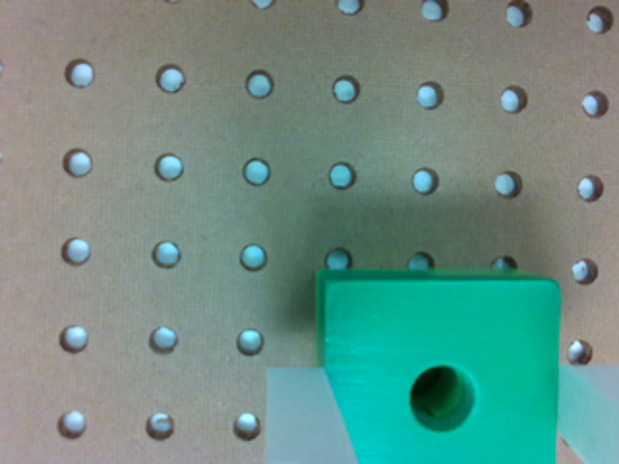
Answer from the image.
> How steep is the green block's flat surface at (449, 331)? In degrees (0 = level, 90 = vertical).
3°
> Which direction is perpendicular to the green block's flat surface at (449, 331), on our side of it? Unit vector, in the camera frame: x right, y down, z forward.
[0.02, 0.06, -1.00]
